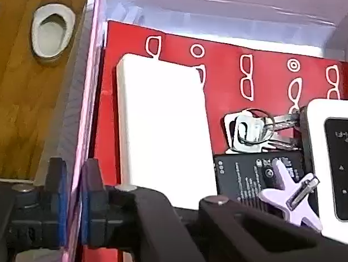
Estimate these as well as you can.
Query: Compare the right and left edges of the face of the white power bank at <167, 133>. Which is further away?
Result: Right.
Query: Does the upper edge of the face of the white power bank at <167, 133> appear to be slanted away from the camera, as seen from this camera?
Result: Yes.
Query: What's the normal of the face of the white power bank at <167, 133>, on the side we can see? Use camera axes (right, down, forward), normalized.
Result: [0.47, -0.39, -0.79]
